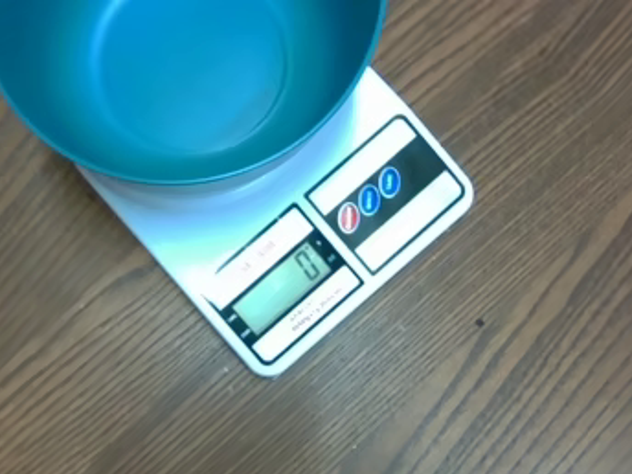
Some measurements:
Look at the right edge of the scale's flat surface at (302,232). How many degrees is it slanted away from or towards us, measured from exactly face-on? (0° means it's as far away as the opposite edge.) Away by 7°.
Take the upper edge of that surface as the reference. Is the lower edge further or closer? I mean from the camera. Closer.
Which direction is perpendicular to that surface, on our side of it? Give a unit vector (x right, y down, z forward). (0.14, -0.15, -0.98)
